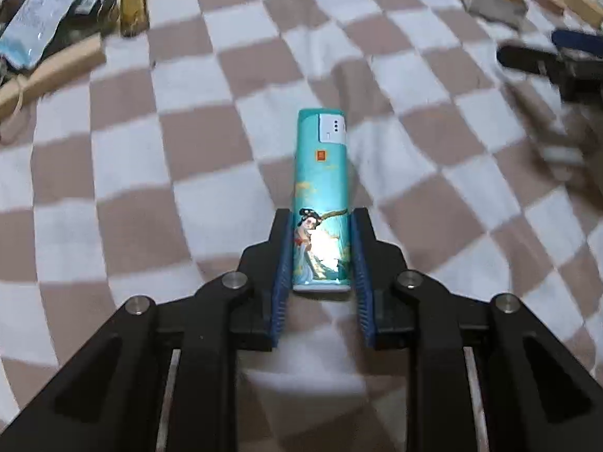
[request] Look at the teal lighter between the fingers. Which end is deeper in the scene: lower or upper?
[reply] upper
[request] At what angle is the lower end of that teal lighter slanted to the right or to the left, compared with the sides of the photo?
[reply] 0°
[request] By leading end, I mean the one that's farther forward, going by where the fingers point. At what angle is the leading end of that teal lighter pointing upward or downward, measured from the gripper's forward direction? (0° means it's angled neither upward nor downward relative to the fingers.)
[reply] 43° up
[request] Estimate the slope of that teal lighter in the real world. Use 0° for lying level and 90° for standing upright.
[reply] 1°
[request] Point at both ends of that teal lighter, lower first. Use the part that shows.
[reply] (321, 291) and (322, 108)
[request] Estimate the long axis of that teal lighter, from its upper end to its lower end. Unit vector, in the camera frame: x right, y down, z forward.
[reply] (-0.03, 0.96, -0.28)
